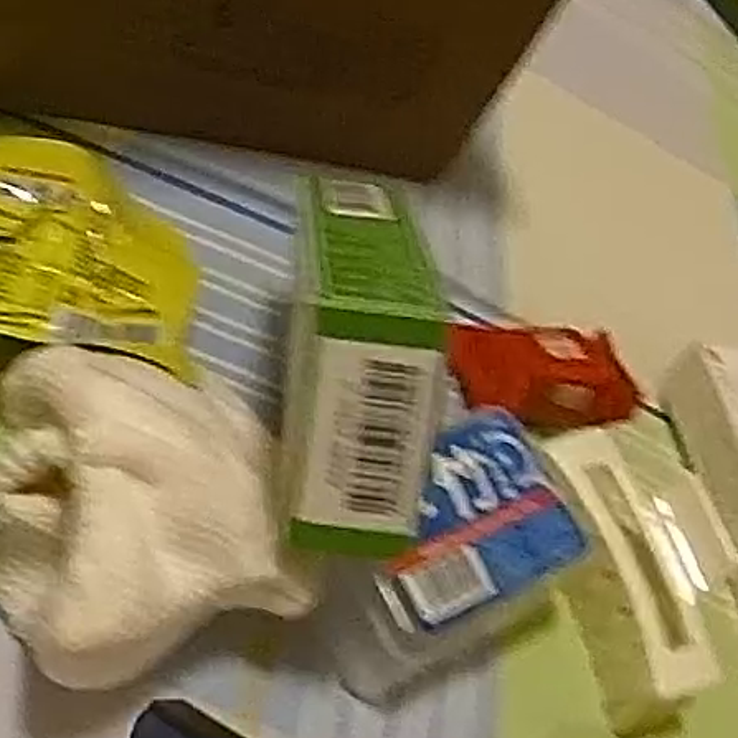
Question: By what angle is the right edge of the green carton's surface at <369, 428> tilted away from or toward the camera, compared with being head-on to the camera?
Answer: 4° away from the camera

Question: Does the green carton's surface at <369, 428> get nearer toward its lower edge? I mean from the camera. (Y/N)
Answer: N

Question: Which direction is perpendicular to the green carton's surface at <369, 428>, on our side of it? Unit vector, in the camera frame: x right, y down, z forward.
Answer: (0.08, 0.35, -0.93)

